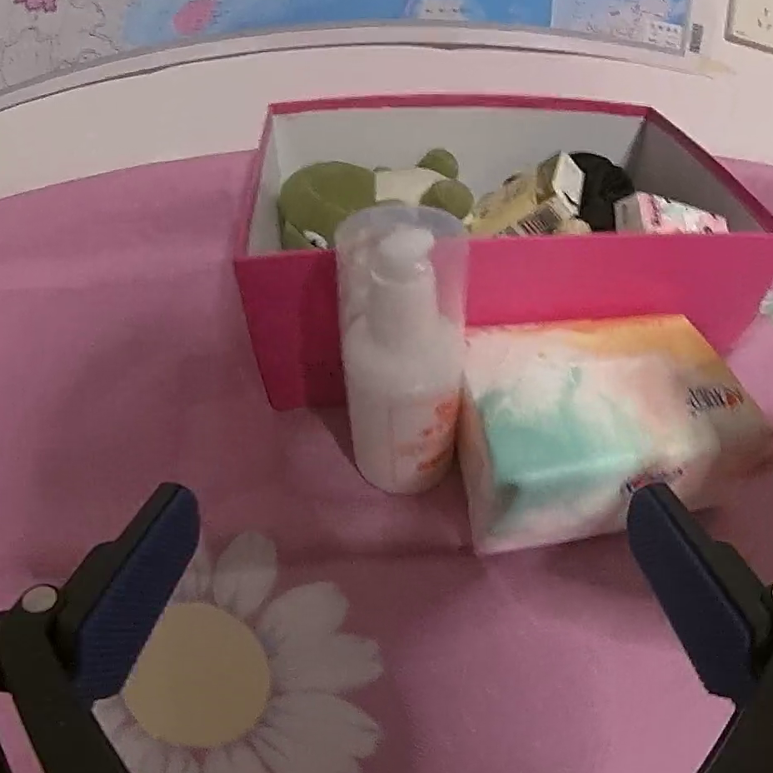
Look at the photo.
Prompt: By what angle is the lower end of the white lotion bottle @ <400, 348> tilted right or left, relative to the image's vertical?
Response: right by 1°

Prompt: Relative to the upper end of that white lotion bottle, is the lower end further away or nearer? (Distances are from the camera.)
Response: further away

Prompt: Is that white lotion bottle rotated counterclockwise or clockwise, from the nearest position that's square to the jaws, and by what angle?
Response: counterclockwise by 1°

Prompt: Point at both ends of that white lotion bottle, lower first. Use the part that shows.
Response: <404, 494> and <398, 202>

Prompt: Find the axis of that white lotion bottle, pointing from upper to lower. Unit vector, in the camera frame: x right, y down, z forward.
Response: x=0.03, y=0.84, z=0.54

